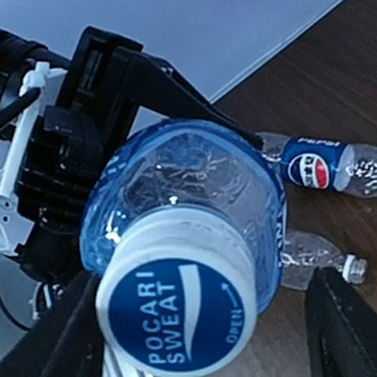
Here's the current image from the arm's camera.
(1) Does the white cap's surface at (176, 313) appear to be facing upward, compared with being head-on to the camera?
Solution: No
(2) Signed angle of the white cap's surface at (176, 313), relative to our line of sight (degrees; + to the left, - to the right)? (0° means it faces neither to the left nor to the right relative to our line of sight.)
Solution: 3
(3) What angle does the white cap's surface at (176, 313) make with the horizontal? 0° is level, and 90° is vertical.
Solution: 58°
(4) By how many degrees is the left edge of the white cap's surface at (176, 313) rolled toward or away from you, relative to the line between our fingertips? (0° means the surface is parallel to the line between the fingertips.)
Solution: 1° toward
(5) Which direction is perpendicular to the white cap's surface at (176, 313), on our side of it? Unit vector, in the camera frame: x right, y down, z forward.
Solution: x=-0.02, y=0.33, z=-0.94
